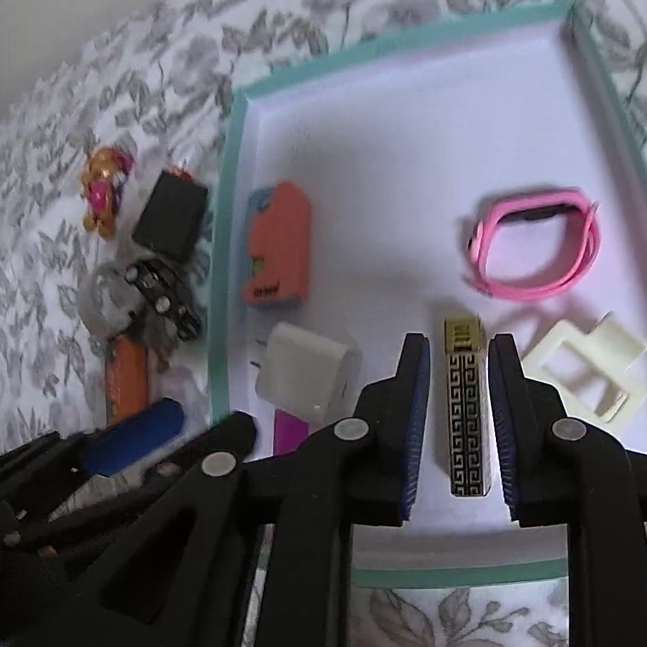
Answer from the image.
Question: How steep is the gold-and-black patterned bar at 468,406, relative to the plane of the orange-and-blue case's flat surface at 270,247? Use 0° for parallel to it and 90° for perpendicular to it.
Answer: 3 degrees

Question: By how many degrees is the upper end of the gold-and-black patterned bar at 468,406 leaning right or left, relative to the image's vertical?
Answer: 4 degrees left

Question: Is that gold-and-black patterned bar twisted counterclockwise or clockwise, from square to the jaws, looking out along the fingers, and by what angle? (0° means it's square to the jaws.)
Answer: 5 degrees counterclockwise

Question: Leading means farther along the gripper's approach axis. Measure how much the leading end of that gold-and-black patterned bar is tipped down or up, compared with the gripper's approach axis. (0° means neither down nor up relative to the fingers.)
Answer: 55 degrees up

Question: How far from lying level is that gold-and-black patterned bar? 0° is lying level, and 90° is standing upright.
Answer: 2 degrees

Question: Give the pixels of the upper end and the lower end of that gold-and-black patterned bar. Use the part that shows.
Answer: 461,314 and 475,497

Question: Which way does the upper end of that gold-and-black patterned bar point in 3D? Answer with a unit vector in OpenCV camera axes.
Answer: [0.00, -0.99, 0.15]

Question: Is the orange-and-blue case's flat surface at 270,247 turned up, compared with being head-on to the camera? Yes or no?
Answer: Yes

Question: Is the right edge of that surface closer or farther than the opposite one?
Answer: Closer

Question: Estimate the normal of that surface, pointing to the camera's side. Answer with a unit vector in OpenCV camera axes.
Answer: [-0.48, -0.18, -0.86]

